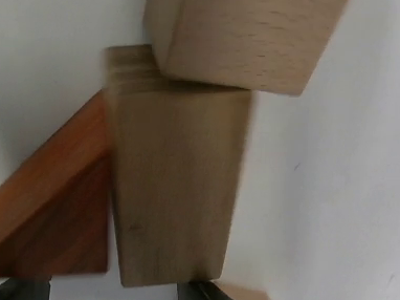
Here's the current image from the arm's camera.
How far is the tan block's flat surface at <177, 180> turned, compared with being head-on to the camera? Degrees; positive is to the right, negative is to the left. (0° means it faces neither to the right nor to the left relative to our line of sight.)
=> 14
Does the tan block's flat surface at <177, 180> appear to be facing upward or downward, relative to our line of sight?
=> downward
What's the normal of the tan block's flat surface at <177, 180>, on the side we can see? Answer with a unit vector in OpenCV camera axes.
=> (0.24, 0.52, -0.82)
